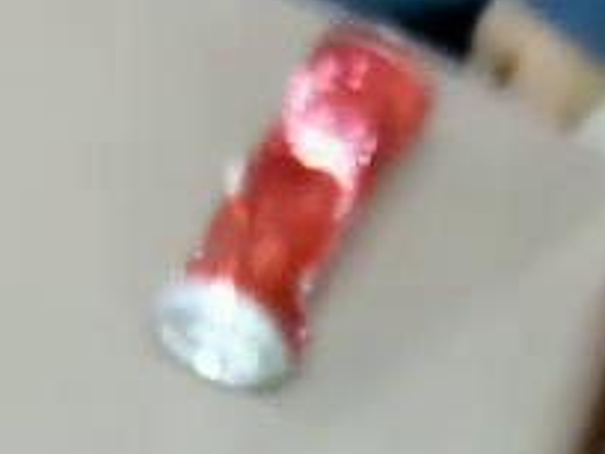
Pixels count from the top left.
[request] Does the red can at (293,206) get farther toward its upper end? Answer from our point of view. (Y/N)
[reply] Y
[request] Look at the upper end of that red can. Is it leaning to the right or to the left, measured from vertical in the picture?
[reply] to the right
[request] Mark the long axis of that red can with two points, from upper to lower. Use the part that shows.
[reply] (385,37) and (205,378)
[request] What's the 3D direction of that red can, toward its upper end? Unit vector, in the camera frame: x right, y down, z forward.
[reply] (0.41, -0.82, 0.39)
